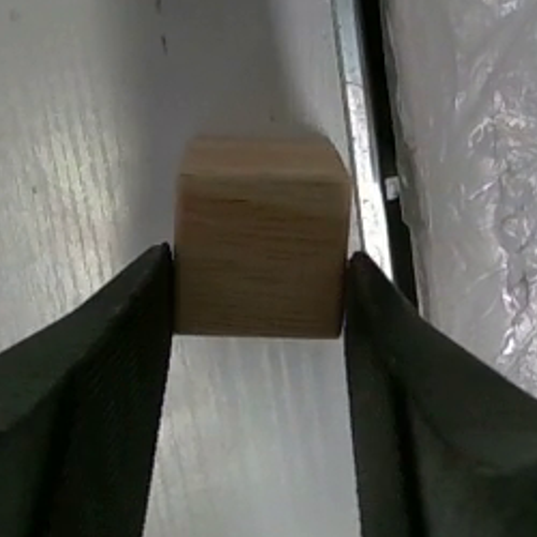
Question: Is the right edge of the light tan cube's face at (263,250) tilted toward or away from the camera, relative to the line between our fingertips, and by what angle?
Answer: 1° toward

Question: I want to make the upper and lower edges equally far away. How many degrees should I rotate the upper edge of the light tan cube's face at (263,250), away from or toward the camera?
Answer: turn it 18° away from the camera

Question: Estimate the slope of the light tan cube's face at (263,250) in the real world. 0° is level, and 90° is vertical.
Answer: 3°

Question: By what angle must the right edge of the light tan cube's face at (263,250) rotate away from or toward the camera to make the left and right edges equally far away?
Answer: turn it 3° away from the camera

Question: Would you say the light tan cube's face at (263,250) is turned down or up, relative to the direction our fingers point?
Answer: up

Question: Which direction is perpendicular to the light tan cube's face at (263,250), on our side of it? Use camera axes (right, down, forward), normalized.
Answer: [-0.04, 0.32, -0.94]

